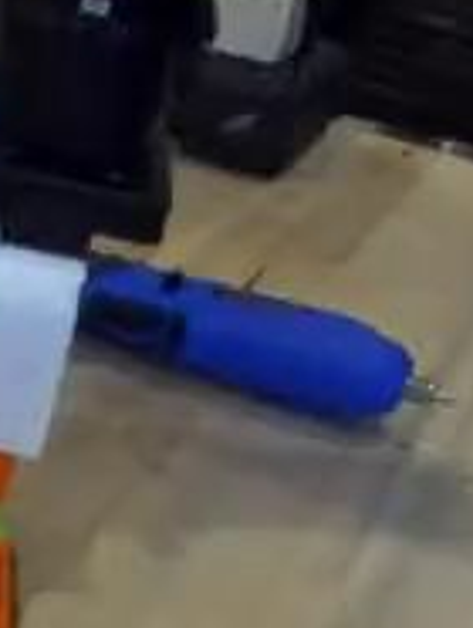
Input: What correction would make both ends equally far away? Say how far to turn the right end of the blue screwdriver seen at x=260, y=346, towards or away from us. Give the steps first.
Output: Ends: right x=446, y=403; left x=82, y=292
Axis, left to right (right, down, forward): [0.95, 0.30, -0.13]
Result: Turn it 6° away from us.
